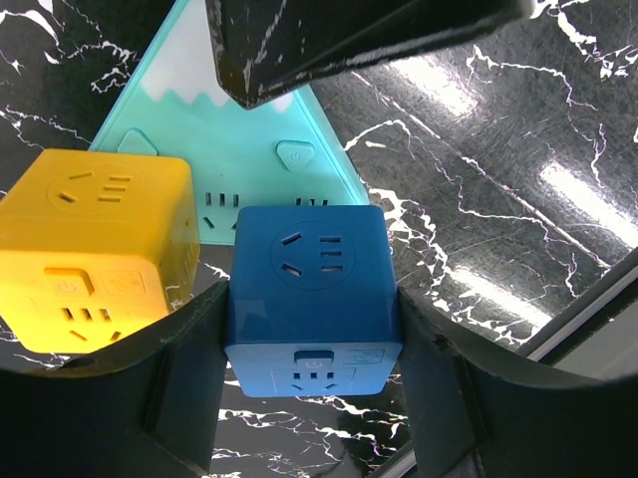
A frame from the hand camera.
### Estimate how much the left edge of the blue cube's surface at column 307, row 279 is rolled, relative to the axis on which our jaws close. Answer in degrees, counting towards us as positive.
2

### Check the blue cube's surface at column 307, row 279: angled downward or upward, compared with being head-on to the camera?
upward

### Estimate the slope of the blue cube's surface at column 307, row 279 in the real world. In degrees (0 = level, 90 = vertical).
68°

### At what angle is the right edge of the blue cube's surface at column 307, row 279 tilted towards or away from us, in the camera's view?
away from us by 1°

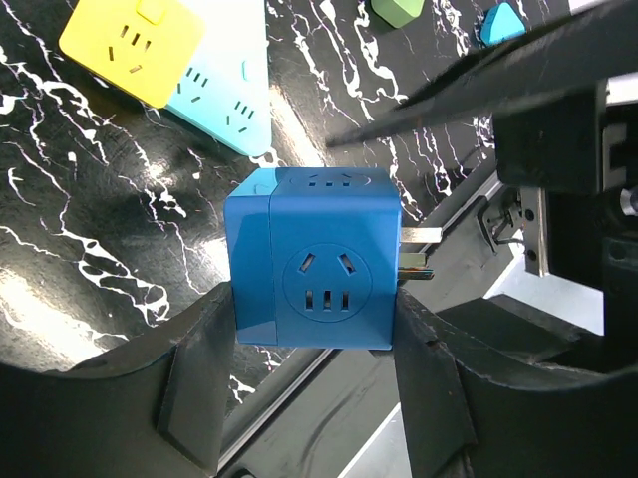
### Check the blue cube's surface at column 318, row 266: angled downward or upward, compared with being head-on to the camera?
downward

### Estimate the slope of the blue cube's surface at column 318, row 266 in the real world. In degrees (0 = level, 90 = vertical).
36°

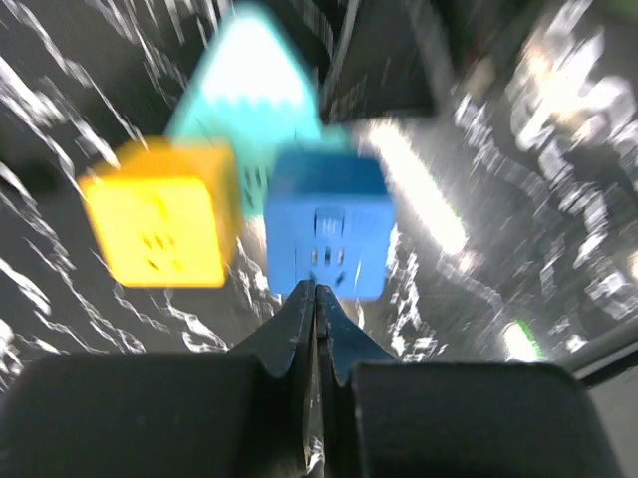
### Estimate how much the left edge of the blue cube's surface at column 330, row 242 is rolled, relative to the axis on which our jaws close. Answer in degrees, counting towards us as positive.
-4

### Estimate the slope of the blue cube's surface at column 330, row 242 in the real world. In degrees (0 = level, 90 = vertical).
6°

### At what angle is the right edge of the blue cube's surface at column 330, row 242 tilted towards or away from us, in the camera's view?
towards us by 3°

